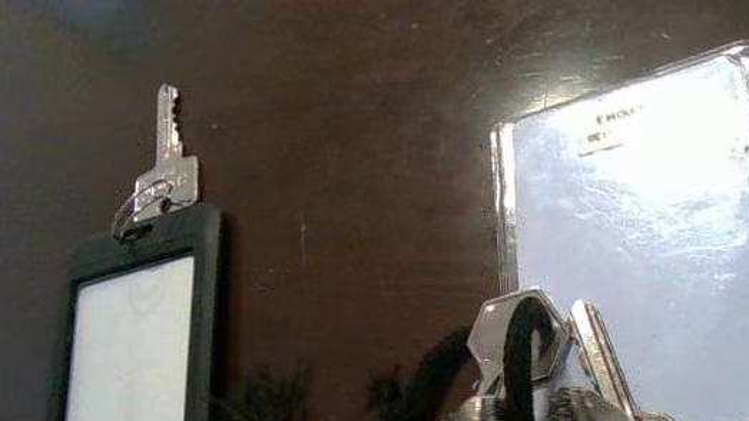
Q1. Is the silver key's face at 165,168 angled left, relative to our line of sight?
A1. Yes.

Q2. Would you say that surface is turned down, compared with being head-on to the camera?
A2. No.

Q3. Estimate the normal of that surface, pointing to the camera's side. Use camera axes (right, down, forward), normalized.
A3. x=-0.48, y=-0.43, z=-0.76

